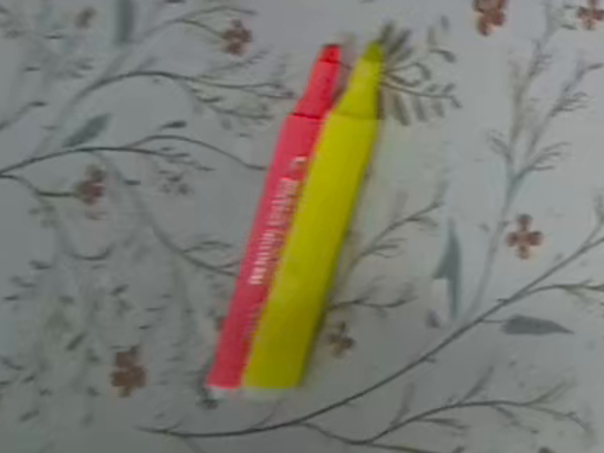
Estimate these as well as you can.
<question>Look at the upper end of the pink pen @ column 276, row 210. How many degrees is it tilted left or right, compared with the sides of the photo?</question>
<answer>Right by 18°.</answer>
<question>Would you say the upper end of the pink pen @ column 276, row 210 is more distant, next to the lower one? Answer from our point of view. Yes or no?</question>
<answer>No.</answer>
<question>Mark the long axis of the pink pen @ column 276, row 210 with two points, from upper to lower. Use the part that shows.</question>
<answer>column 330, row 45 and column 217, row 392</answer>
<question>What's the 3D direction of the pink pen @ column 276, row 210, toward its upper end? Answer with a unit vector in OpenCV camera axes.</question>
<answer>[0.20, -0.96, -0.19]</answer>
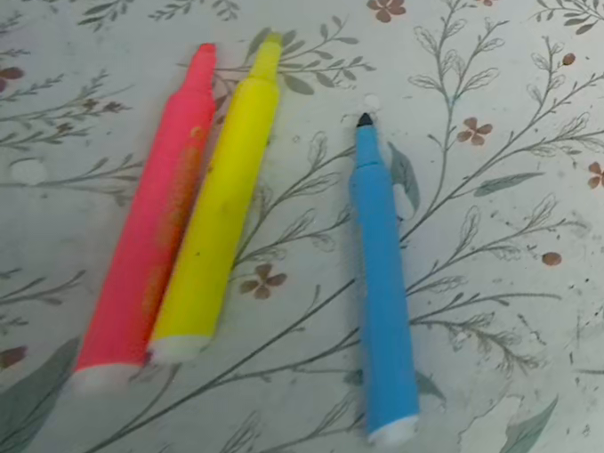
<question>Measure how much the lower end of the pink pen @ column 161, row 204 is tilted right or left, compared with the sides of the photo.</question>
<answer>Left by 17°.</answer>
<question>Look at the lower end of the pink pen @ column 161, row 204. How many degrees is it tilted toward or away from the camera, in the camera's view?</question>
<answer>Toward the camera by 23°.</answer>
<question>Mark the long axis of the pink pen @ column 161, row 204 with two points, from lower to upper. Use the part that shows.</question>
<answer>column 103, row 390 and column 211, row 44</answer>
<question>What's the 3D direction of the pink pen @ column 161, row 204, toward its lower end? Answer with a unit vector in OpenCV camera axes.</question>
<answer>[-0.06, 0.93, -0.36]</answer>
